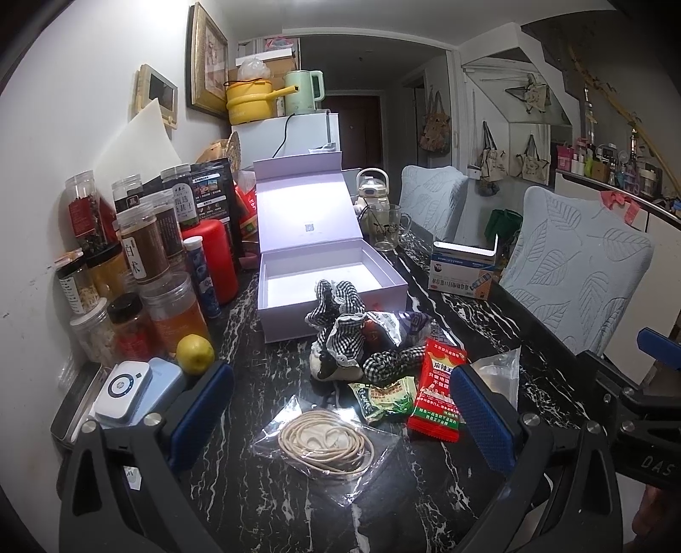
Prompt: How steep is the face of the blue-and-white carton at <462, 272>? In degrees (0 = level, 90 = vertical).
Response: 87°

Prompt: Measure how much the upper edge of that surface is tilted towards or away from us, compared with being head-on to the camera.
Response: towards by 21°

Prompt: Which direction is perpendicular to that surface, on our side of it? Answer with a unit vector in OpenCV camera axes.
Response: x=-0.47, y=0.38, z=-0.80

